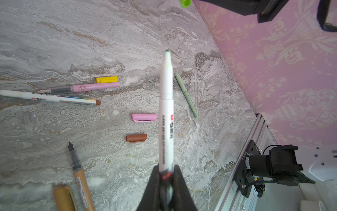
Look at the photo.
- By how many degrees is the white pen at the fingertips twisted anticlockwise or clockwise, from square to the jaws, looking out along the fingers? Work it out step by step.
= Ends: upper (166,49); lower (166,210)
Axis, lower to upper (right, down, forward): x=0.00, y=-1.00, z=-0.02
Fingers: x=-0.02, y=-0.46, z=0.89
Result: 0°
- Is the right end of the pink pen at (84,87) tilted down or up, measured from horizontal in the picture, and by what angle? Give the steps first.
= Ends: right (119,84); left (37,92)
Result: up by 6°
